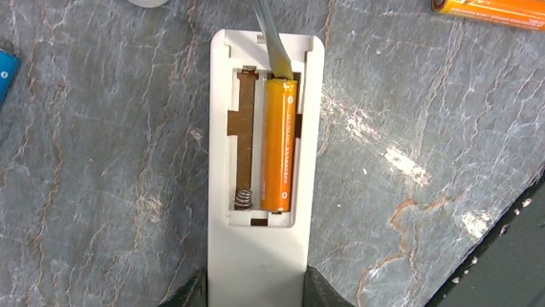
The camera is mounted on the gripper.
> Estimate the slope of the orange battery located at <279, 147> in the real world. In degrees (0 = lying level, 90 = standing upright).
1°
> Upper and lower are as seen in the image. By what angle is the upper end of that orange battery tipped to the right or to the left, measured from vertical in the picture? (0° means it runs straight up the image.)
Right by 3°
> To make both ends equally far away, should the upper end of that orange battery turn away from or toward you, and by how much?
Turn it away from me by 2°
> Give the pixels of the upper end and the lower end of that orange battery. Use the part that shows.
<283, 79> and <275, 211>
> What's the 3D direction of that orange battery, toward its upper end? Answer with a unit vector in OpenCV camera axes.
(0.05, -1.00, -0.06)
